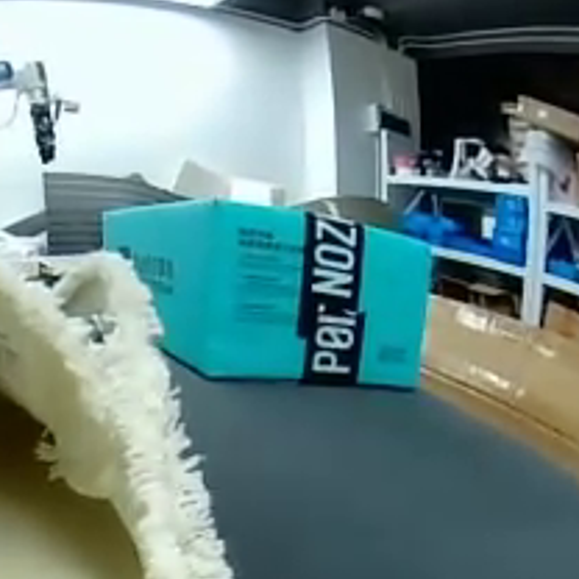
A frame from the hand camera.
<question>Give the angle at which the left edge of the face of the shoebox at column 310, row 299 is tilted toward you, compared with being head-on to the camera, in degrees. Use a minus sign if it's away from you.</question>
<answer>33</answer>
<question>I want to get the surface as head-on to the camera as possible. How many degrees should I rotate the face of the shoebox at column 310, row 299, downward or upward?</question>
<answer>turn it up by 9 deg</answer>
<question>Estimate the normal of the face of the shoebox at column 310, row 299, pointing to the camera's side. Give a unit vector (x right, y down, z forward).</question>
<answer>(0.51, 0.12, -0.85)</answer>
